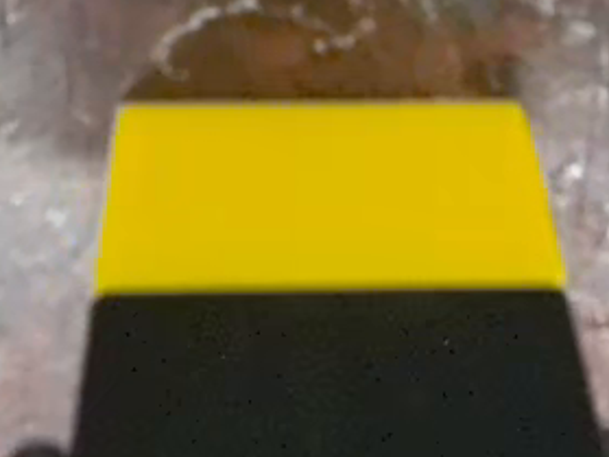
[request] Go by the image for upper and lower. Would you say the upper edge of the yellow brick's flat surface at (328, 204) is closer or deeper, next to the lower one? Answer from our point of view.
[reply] Deeper
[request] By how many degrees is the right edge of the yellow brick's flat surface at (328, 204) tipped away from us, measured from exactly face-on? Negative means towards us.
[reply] 1
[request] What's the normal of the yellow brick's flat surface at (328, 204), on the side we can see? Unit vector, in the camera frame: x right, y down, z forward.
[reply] (0.00, -0.76, -0.65)
